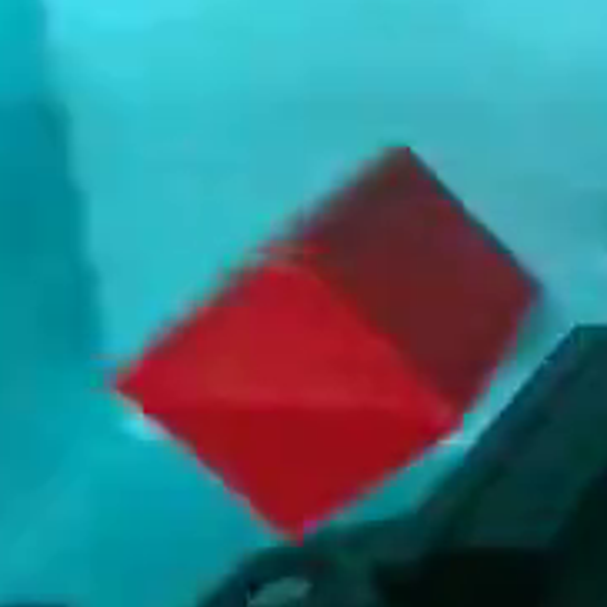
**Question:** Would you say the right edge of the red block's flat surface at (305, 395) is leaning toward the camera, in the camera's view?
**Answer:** Yes.

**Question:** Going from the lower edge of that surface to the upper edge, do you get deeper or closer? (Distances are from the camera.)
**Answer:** Closer.

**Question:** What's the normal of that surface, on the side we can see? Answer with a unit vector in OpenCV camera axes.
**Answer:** (-0.43, 0.47, -0.77)

